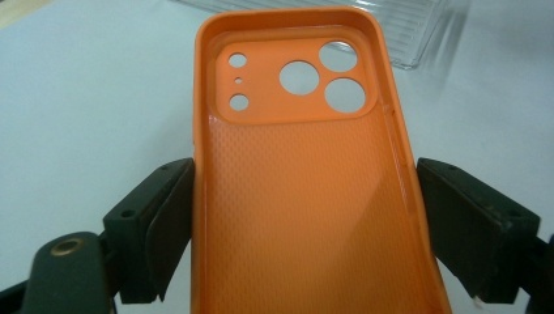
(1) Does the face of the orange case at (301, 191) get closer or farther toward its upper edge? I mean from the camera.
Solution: Farther
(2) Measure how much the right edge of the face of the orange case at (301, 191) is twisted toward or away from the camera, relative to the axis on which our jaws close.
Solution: 1° away
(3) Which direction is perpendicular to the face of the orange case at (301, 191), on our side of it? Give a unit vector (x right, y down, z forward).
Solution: [0.01, -0.31, -0.95]
